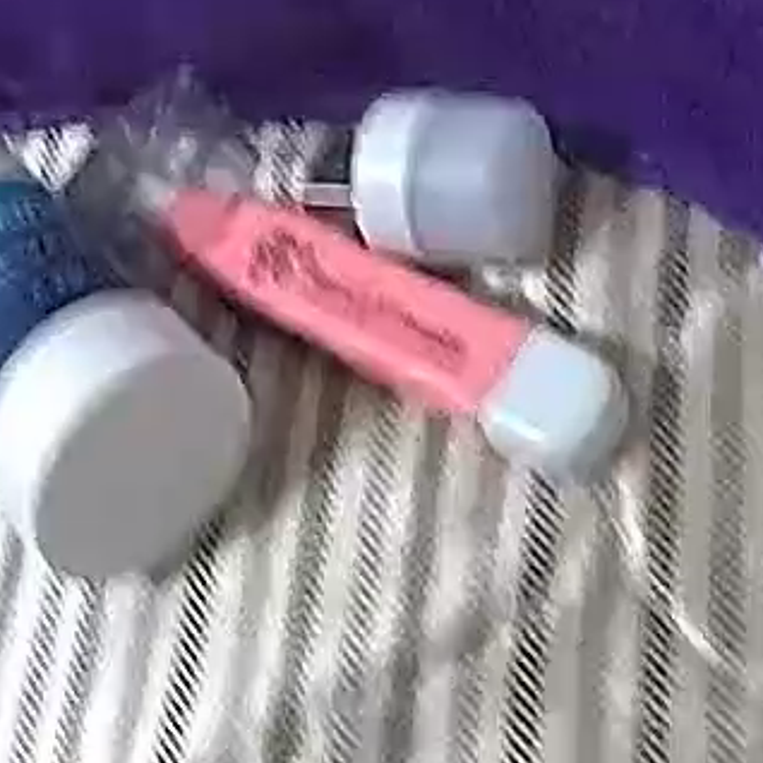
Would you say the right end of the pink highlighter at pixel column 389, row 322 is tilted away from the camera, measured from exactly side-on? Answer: No.
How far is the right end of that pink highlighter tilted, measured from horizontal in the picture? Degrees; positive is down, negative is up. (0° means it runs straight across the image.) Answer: 27
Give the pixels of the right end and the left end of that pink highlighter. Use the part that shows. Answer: column 620, row 438 and column 162, row 203
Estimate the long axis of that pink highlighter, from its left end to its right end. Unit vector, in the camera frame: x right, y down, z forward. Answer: [0.76, 0.40, -0.51]
